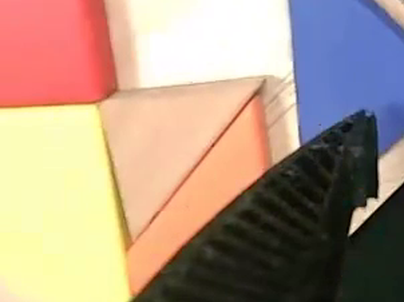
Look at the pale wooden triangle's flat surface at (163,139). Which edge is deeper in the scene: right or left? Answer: Left.
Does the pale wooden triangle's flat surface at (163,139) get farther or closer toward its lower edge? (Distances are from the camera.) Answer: Farther.
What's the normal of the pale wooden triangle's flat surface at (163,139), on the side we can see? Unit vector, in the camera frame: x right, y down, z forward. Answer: [-0.20, 0.38, -0.90]
